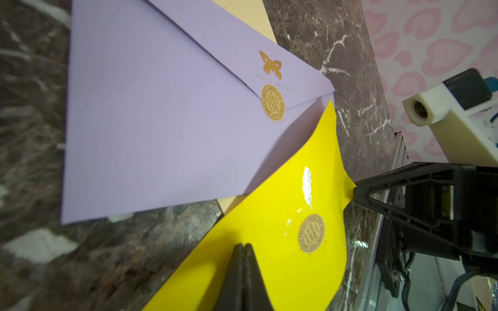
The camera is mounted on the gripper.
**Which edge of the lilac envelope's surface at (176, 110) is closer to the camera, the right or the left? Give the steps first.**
Normal (right, down, forward): (0.63, -0.12, -0.77)
Result: The left edge.

